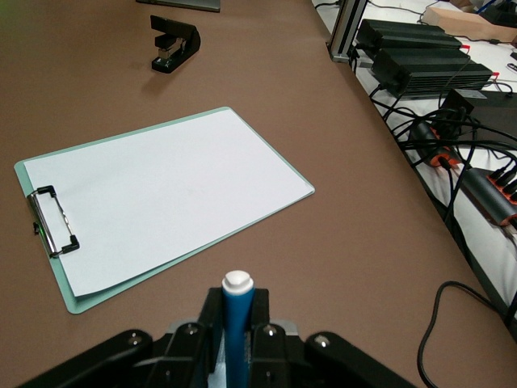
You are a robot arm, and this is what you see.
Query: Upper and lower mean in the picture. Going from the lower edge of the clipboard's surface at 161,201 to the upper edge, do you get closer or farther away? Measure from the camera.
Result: Farther away.
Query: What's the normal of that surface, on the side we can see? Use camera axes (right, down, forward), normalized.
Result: [0.16, -0.68, -0.72]
